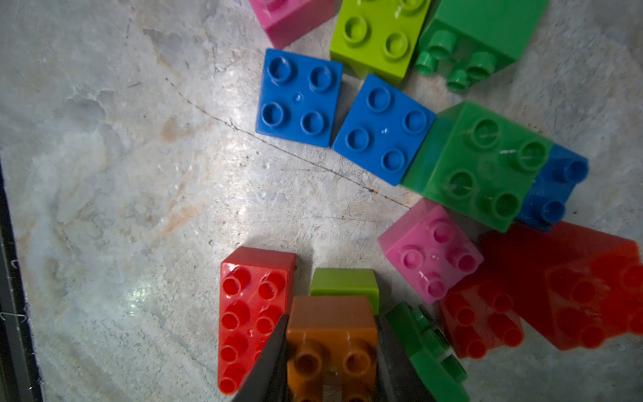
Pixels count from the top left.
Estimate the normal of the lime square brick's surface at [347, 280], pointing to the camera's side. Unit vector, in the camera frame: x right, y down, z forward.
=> [0.00, -0.98, -0.18]
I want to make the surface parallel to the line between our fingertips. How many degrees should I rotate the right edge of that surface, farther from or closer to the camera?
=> 0 degrees.
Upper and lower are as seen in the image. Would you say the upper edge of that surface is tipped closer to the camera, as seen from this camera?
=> Nope.
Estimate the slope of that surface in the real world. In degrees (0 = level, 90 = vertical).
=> 89 degrees.
